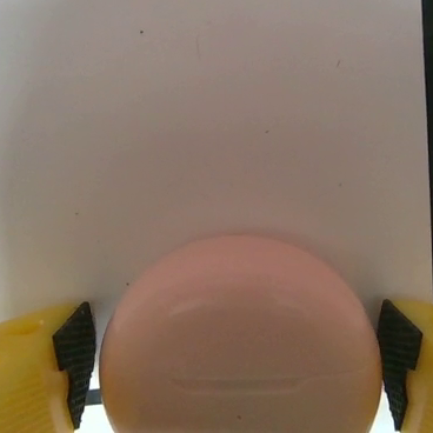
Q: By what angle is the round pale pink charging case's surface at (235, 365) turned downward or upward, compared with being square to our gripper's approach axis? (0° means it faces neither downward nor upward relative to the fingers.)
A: 16 deg up
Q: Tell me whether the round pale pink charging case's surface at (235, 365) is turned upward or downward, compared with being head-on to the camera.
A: down
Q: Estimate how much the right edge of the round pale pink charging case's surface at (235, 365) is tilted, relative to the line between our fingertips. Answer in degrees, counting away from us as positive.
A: -1
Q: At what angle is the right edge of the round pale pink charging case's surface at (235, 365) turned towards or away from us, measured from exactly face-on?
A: 1 deg towards
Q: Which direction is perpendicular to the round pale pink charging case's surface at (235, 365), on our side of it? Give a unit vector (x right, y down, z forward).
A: (-0.05, 0.32, -0.95)
